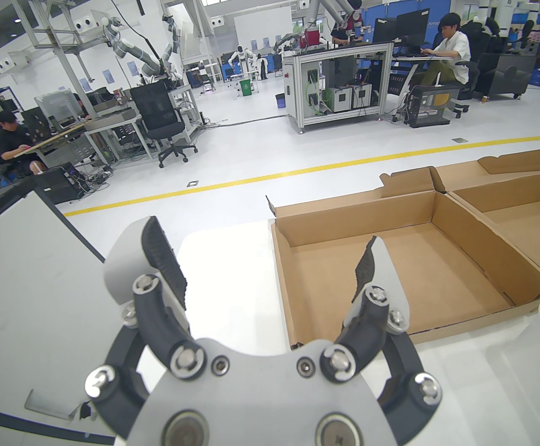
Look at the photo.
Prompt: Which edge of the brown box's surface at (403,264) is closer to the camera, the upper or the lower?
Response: Lower.

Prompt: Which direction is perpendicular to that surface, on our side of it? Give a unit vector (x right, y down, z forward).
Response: x=-0.16, y=-0.77, z=-0.61

